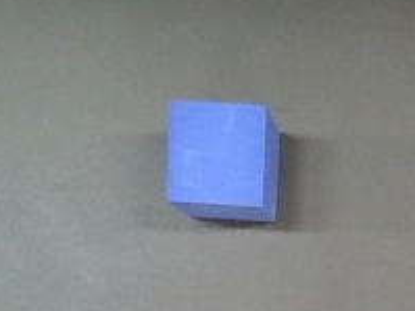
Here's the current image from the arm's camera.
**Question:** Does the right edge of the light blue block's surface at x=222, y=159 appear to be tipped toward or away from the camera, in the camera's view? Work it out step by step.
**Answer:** Normal (right, down, forward): (-0.20, -0.23, -0.95)
Result: Toward the camera

